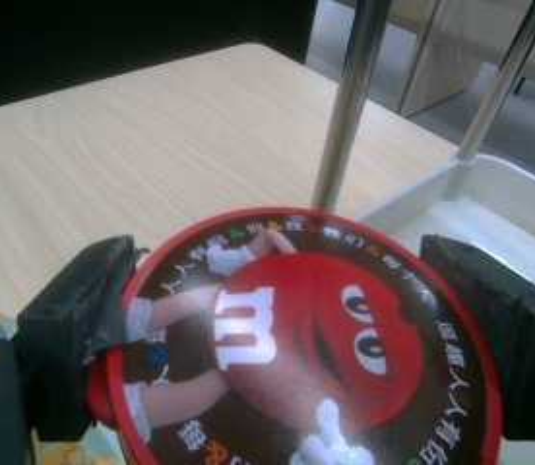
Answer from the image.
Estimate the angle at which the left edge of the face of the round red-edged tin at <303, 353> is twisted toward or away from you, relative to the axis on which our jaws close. toward me by 4°
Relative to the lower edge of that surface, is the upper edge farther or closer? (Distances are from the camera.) farther
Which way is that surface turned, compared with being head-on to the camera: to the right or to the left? to the right
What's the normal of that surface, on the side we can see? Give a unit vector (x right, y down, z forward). [0.13, -0.65, -0.75]
